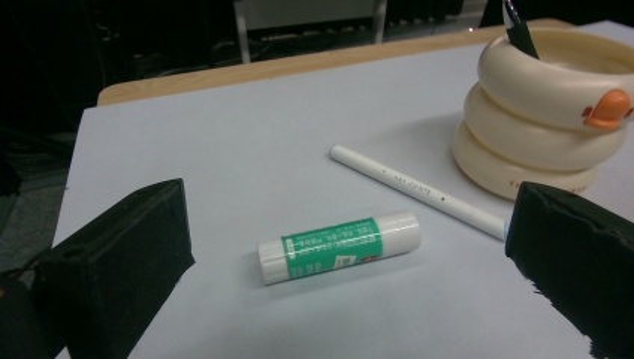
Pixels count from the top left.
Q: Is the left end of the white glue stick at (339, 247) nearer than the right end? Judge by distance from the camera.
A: yes
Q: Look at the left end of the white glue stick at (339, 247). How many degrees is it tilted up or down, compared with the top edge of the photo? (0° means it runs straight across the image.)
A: down by 13°
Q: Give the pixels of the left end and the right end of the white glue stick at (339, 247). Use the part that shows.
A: (260, 264) and (419, 229)
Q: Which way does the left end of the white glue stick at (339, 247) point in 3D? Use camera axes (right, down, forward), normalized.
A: (-0.97, 0.18, -0.18)
